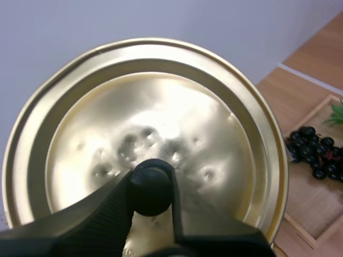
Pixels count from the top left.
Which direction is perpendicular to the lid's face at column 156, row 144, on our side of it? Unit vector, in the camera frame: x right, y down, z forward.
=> [0.01, -0.09, -1.00]
